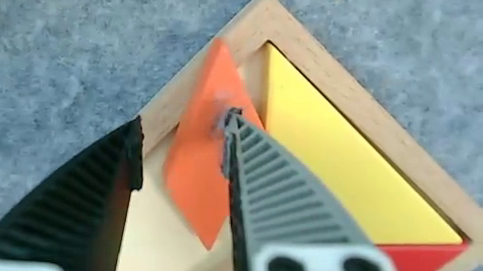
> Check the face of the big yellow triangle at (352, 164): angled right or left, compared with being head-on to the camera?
right
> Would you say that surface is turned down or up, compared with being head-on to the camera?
down
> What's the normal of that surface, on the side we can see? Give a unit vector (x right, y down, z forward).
[0.14, 0.40, -0.91]
